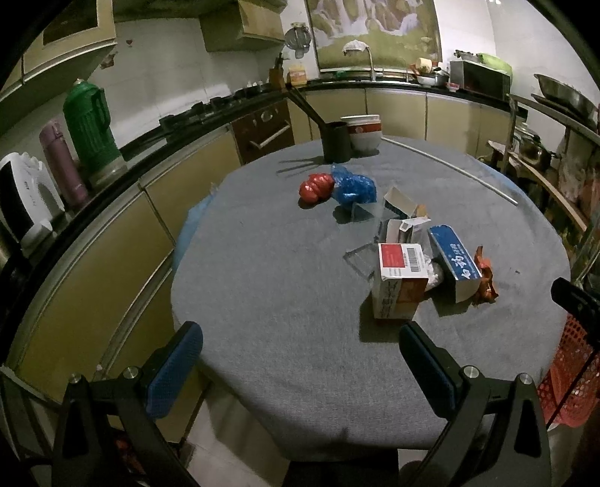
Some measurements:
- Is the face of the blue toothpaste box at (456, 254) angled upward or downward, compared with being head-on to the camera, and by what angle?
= 46 degrees up
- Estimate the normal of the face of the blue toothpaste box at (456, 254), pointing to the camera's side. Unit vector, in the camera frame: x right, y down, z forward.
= x=-0.18, y=-0.72, z=-0.67
